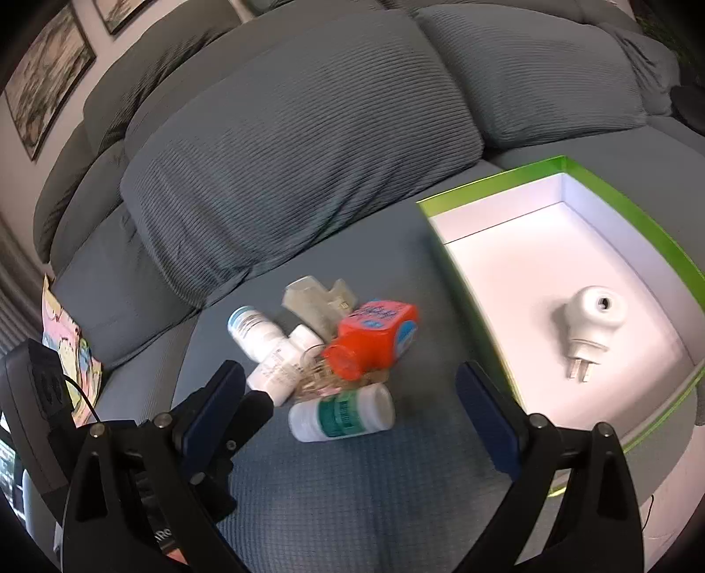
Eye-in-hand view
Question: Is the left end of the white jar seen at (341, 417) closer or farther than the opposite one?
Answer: Farther.

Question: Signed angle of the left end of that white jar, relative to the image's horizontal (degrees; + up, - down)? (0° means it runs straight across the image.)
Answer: -12

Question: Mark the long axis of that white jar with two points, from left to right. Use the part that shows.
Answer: (289, 426) and (393, 404)

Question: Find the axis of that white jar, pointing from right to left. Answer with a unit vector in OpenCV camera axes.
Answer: [-0.88, 0.38, 0.27]

